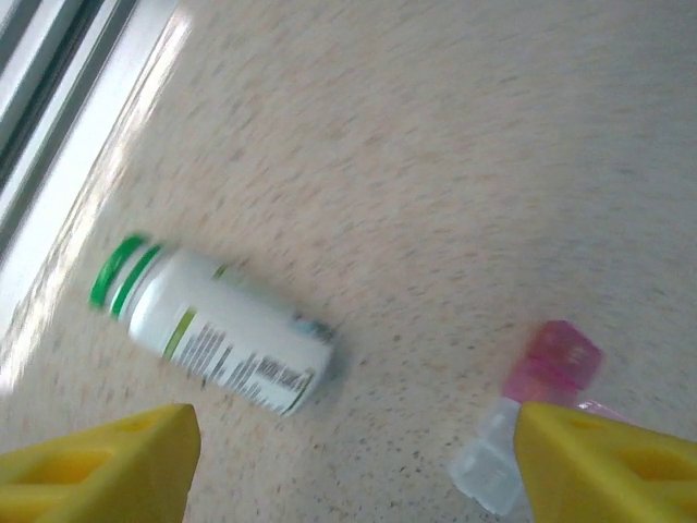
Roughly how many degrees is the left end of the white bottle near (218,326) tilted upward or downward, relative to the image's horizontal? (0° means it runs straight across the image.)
30 degrees up
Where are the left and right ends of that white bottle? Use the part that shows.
(105,261) and (320,384)
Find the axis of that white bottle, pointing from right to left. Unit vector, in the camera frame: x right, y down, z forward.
(-0.84, -0.52, -0.13)
